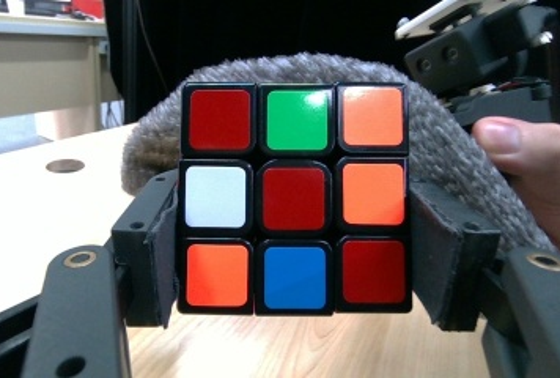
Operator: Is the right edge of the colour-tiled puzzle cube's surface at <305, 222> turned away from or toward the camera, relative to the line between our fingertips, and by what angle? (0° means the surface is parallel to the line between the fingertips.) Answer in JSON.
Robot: {"direction": "toward", "degrees": 2}
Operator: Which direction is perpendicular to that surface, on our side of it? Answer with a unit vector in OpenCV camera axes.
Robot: x=0.04, y=-0.04, z=-1.00
